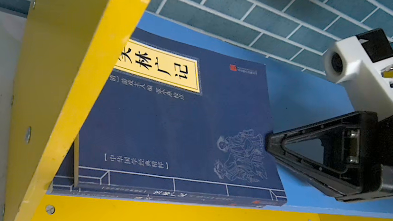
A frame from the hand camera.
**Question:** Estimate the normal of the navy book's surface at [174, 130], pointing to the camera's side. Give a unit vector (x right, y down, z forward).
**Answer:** [0.57, -0.45, -0.69]

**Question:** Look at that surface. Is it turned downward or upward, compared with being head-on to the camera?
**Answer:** up

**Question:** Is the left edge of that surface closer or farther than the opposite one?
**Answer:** closer

